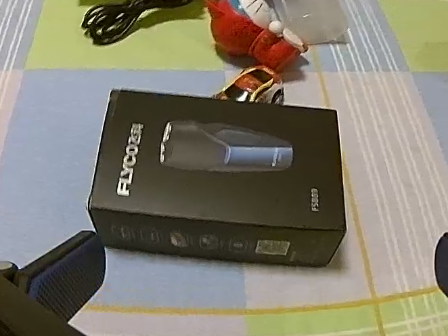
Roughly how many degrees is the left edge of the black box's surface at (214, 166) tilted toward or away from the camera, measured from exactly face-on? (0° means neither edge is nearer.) 3° toward
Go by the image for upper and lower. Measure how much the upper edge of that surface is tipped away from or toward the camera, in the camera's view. 33° away
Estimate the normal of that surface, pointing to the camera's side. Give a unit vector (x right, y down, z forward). (0.05, -0.54, -0.84)
